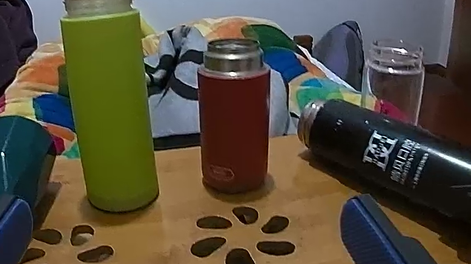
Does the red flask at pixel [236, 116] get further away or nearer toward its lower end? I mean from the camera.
Further away

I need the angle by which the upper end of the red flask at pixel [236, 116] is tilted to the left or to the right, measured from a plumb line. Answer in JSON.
{"direction": "right", "degrees": 2}

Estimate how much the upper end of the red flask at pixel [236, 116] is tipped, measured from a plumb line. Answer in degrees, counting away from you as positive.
3

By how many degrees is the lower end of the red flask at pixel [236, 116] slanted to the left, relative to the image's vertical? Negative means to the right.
1

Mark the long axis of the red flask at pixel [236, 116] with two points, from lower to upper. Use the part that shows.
[234, 193] and [237, 39]

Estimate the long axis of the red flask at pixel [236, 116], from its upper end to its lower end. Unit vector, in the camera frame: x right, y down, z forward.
(-0.02, 0.93, 0.38)

